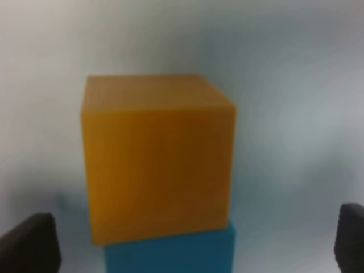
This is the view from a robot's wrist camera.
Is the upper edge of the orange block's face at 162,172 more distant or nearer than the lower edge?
nearer
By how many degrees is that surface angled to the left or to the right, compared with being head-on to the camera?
14° right
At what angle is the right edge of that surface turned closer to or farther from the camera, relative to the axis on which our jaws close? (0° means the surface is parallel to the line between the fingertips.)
16° farther
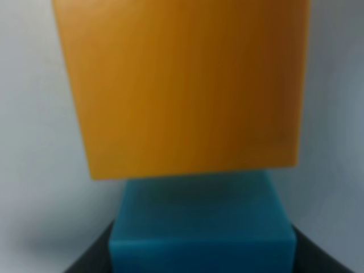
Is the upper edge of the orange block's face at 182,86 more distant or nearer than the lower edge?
nearer
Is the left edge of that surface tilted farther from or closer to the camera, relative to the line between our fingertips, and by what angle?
2° closer
